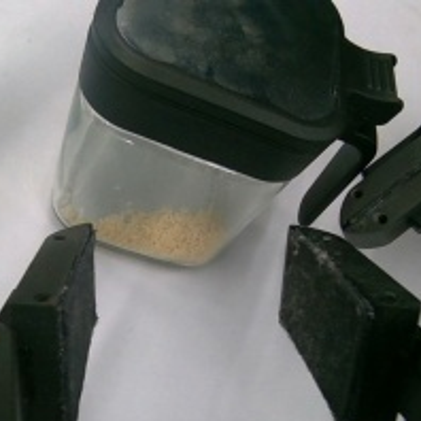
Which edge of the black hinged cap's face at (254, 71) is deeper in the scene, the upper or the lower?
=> the upper edge
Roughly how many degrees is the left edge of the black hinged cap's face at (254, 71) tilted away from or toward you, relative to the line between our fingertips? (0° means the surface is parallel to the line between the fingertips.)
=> 15 degrees toward me
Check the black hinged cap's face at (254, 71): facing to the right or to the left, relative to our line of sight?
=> to the right
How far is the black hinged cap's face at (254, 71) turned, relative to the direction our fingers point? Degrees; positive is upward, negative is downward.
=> 42
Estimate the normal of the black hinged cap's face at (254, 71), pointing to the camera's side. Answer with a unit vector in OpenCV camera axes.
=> [0.38, -0.48, -0.79]
